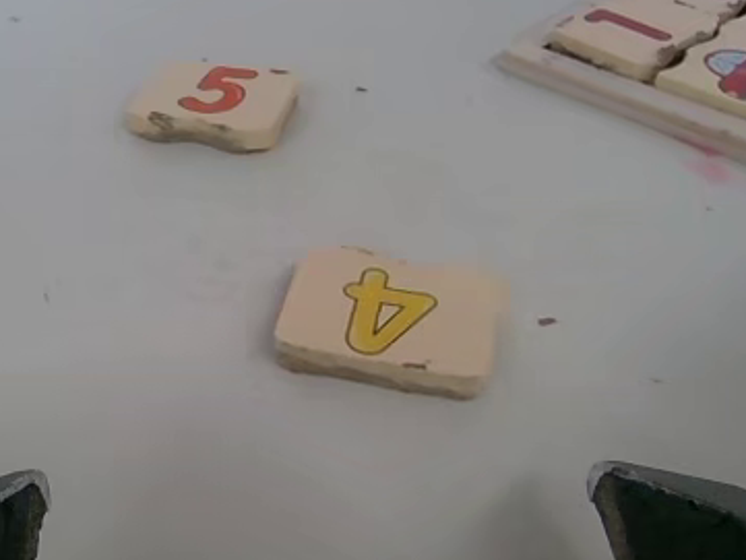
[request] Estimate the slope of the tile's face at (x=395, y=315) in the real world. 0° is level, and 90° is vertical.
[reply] 2°
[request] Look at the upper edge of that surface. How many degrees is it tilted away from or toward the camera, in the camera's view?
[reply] 48° away from the camera
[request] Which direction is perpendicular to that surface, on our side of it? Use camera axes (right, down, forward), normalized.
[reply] [0.10, -0.76, -0.64]
